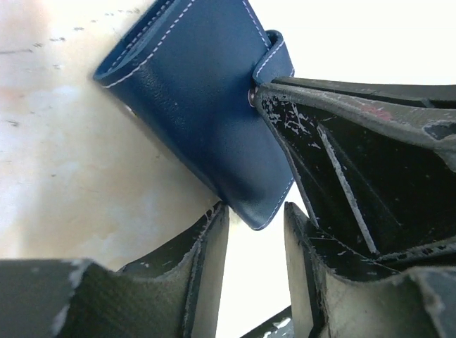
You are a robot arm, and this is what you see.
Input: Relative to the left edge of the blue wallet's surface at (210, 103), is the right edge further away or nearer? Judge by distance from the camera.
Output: Further away.
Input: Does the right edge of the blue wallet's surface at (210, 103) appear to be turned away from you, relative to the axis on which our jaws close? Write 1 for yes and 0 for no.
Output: 1
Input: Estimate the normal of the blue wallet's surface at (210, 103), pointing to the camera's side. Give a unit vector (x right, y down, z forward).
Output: (0.70, 0.17, -0.69)
